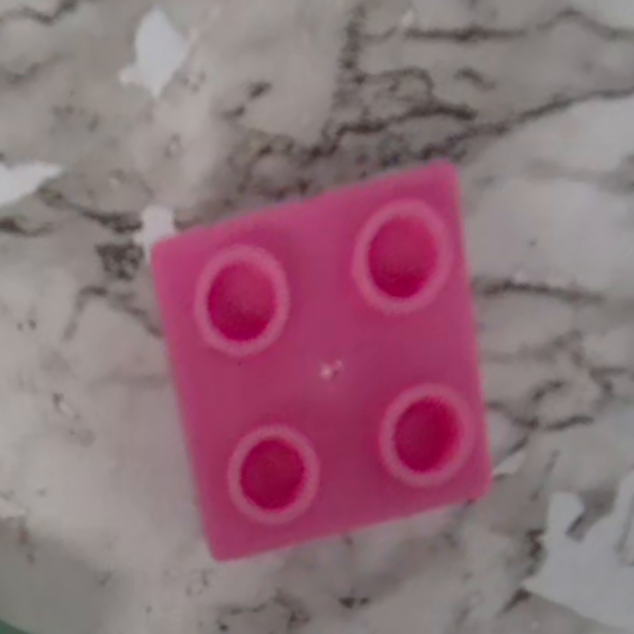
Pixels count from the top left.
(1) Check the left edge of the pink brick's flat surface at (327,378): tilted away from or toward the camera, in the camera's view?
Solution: toward the camera
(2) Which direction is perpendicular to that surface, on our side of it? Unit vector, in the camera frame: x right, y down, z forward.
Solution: (0.16, -0.01, -0.99)
